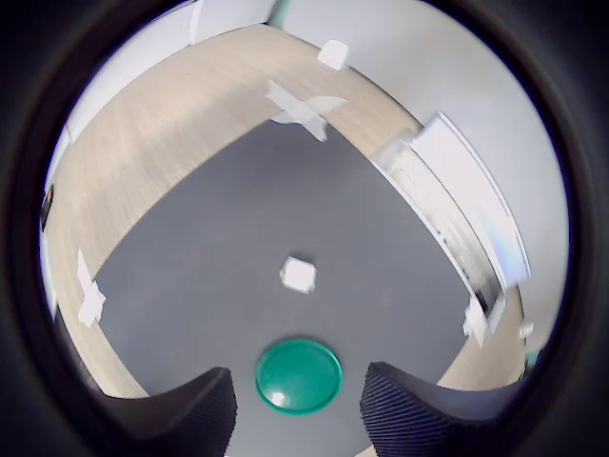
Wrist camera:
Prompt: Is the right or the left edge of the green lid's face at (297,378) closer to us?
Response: left

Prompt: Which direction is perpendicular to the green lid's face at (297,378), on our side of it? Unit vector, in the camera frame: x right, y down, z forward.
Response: x=0.19, y=-0.28, z=-0.94

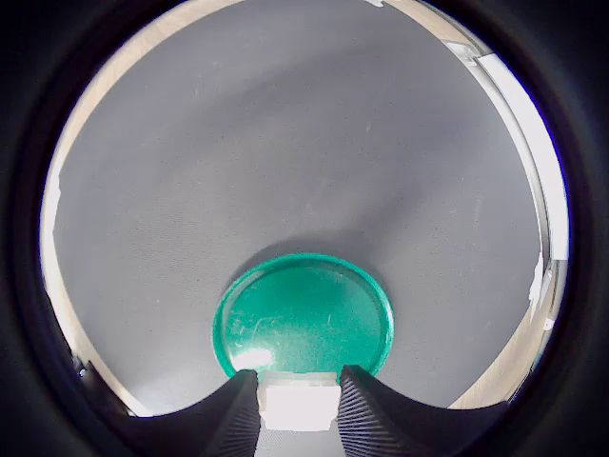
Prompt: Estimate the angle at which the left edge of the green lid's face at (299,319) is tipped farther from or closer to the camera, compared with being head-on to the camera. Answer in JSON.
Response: {"direction": "closer", "degrees": 5}

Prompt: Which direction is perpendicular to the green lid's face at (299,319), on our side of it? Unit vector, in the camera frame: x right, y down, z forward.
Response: x=0.10, y=0.04, z=-0.99

